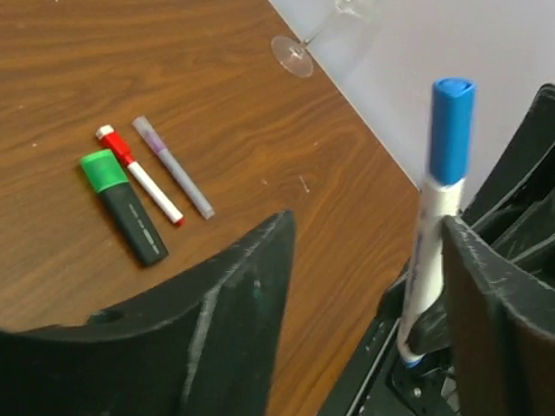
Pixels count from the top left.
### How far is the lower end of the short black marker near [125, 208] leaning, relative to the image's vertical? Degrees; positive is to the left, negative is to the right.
-30

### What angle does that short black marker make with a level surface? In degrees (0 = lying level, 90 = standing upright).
3 degrees.

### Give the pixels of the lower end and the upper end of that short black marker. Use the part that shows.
[156, 261] and [92, 153]

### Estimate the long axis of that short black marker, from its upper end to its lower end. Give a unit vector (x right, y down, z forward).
[0.52, 0.85, -0.07]

